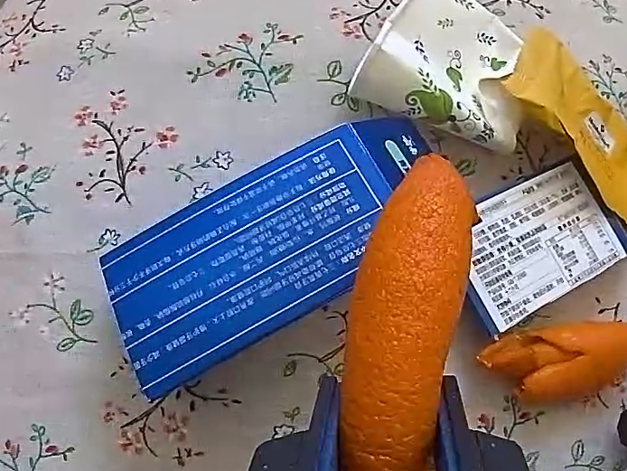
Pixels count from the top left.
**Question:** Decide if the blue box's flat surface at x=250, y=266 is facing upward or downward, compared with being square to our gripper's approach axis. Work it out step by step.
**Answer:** Normal (right, down, forward): [-0.01, -0.31, -0.95]
Fingers: [0.12, -0.22, 0.97]
Result: Upward

